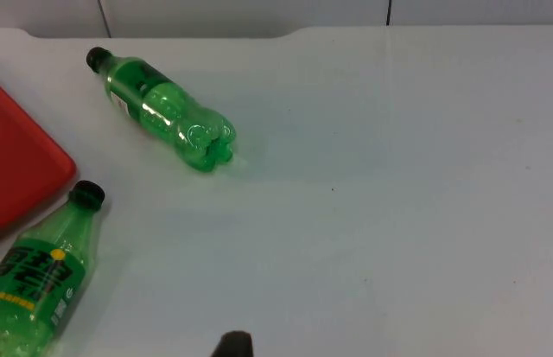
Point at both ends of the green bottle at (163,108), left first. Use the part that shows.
(90,50) and (229,160)
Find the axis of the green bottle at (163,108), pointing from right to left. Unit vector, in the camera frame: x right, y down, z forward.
x=-0.71, y=-0.54, z=0.45
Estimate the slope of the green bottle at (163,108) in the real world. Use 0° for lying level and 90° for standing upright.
6 degrees
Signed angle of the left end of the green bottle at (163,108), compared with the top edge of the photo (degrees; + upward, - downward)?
38
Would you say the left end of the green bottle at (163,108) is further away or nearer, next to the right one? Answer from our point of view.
further away
